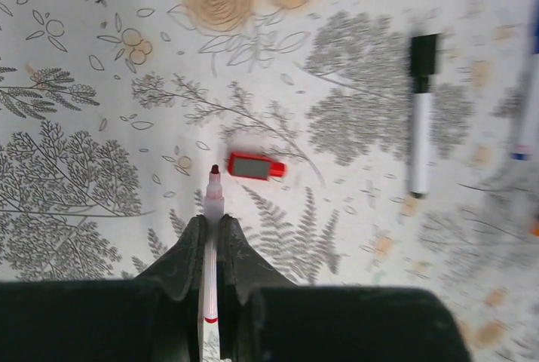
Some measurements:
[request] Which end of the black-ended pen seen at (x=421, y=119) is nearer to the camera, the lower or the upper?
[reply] The upper end.
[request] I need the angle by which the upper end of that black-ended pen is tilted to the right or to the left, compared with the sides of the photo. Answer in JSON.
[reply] {"direction": "right", "degrees": 1}
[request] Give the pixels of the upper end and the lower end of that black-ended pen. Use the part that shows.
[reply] (x=423, y=35) and (x=419, y=198)
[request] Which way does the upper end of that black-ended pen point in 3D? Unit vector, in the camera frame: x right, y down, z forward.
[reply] [-0.12, -0.94, -0.33]
